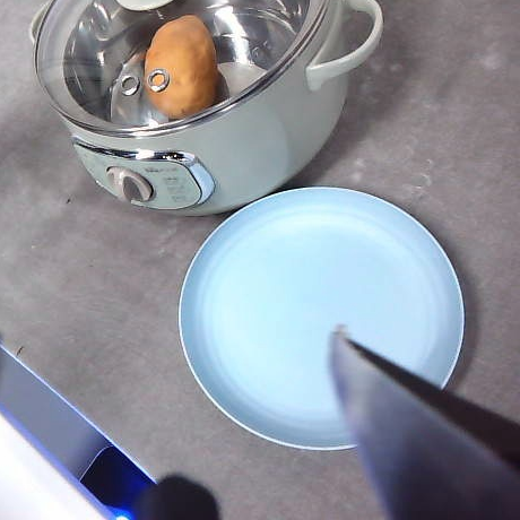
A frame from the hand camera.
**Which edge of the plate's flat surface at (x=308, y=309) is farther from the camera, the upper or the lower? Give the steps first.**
Normal (right, down, forward): [-0.17, -0.40, -0.90]
Result: The upper edge

